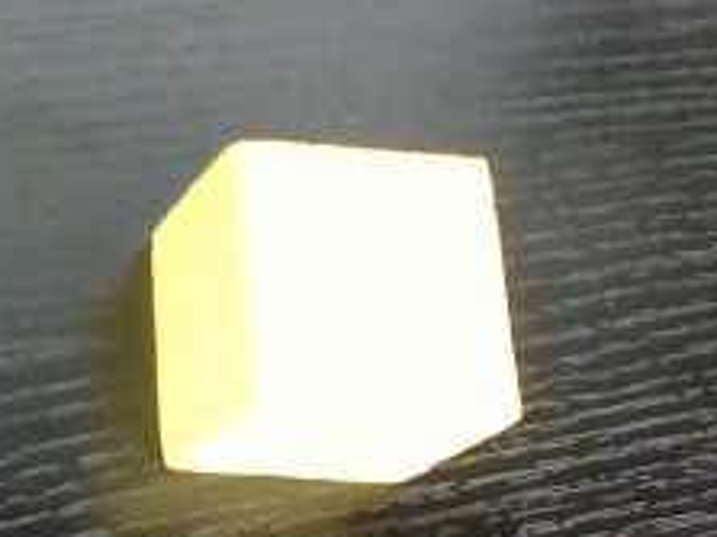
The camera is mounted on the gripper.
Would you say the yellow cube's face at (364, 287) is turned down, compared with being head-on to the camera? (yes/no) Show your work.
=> Normal (right, down, forward): (0.38, -0.33, -0.87)
Result: No.
